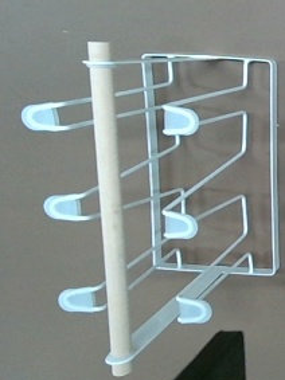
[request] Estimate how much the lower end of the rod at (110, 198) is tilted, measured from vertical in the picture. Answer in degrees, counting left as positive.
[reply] -4
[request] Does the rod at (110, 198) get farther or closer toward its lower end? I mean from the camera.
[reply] Farther
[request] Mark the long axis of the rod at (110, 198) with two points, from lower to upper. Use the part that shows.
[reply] (123, 358) and (99, 42)
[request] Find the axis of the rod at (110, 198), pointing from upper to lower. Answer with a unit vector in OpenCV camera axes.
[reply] [0.07, 0.95, 0.32]
